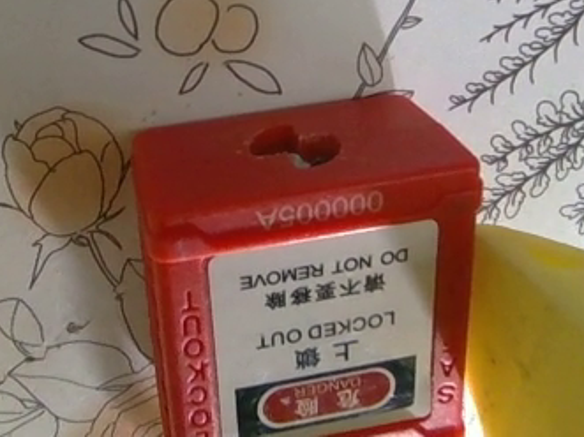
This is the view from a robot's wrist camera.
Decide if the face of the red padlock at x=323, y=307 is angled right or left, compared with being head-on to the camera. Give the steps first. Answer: Normal (right, down, forward): [0.29, 0.54, -0.79]
Result: Right
